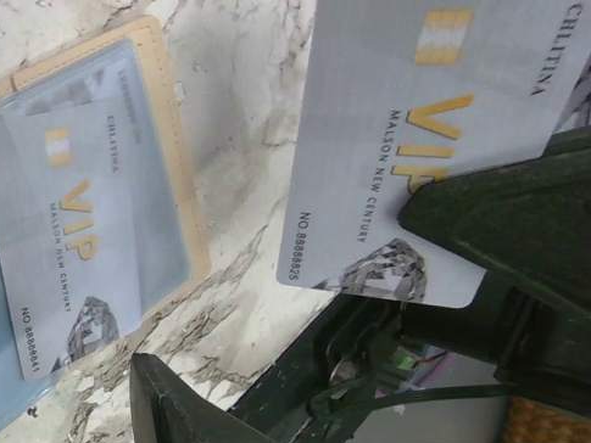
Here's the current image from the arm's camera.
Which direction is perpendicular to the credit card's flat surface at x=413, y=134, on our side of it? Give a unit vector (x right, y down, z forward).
(-0.08, 0.45, -0.89)
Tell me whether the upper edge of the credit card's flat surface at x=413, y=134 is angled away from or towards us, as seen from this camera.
Towards.
